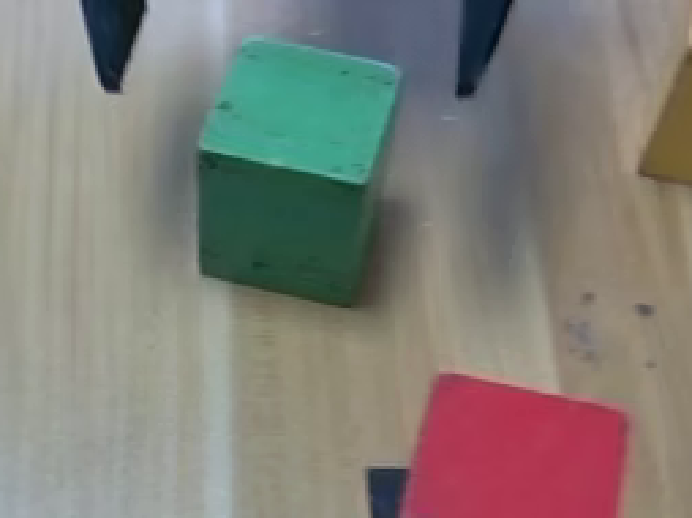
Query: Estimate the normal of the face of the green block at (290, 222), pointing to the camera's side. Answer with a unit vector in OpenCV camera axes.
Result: [-0.18, 0.61, -0.77]
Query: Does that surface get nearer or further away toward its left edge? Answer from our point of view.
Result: further away
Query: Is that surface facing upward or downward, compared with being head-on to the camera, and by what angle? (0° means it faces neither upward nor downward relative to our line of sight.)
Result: down by 37°
